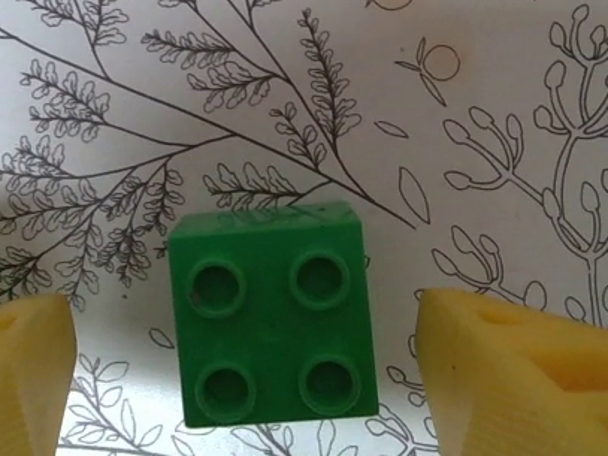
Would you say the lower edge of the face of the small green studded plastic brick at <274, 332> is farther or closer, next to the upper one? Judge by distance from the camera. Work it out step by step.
Normal (right, down, forward): (0.06, 0.20, -0.98)
Result: Farther
